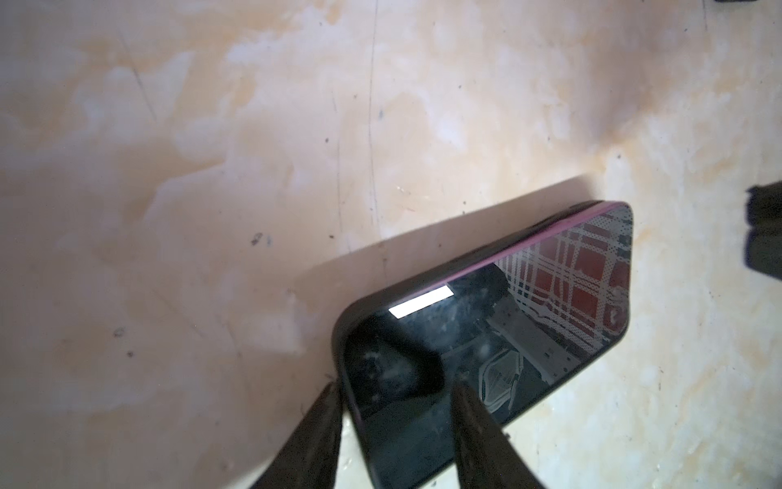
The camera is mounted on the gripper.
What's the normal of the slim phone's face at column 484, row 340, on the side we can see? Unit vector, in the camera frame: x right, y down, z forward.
[0.37, 0.08, -0.93]
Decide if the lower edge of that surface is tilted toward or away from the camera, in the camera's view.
Away
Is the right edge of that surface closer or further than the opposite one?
Further
